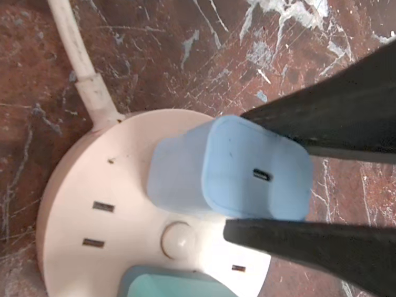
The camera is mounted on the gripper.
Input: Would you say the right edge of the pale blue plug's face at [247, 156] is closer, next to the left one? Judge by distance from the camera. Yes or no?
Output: No
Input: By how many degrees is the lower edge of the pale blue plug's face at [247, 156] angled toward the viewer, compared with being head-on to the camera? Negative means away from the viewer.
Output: 5
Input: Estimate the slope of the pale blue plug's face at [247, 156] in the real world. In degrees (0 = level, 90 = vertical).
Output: 3°
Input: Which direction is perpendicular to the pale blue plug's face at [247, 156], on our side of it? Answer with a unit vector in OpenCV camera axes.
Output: [0.49, -0.09, -0.87]
